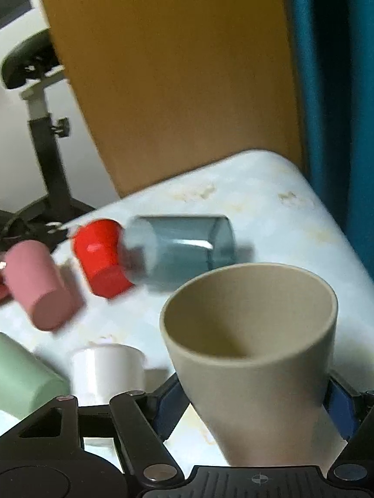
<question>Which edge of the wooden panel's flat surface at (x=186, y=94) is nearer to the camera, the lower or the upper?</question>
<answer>The upper edge.</answer>
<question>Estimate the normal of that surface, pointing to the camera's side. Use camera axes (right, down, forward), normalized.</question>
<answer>x=0.02, y=0.67, z=-0.74</answer>
